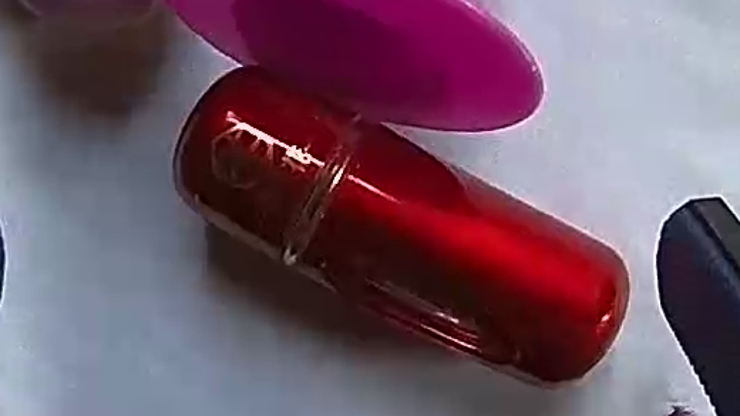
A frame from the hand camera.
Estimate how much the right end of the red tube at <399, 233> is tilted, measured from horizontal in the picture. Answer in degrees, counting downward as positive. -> 28
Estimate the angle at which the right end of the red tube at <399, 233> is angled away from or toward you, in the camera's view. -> Away from me by 3 deg.
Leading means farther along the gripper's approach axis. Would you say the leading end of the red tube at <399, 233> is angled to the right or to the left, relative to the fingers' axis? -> To the left.
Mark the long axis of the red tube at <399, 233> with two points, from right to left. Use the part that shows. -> <612, 340> and <190, 116>
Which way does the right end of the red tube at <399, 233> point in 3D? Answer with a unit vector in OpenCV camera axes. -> [0.88, 0.48, 0.01]
